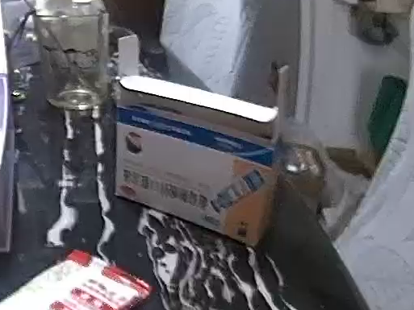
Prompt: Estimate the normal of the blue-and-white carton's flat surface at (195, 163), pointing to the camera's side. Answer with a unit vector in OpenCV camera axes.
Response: x=-0.34, y=0.28, z=-0.90

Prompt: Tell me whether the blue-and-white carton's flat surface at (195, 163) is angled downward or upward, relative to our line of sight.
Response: Down.

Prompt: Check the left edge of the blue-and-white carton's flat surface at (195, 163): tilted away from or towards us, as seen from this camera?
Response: Away.

